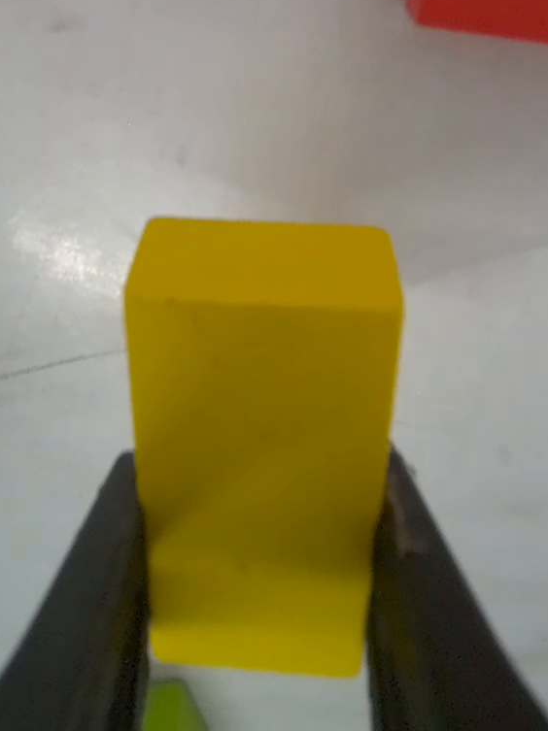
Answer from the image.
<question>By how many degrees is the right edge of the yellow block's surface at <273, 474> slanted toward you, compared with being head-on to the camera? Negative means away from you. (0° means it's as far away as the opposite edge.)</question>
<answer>3</answer>
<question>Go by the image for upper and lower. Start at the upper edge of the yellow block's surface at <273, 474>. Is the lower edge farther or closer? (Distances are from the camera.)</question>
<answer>Farther</answer>
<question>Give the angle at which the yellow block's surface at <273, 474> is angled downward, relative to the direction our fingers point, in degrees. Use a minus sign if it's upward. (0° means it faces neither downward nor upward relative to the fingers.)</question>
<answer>-5</answer>
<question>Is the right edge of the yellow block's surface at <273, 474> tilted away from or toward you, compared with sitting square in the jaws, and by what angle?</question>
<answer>Toward me by 4°</answer>
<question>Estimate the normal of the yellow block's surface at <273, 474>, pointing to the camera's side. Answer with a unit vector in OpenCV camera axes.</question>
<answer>(-0.03, 0.66, -0.75)</answer>
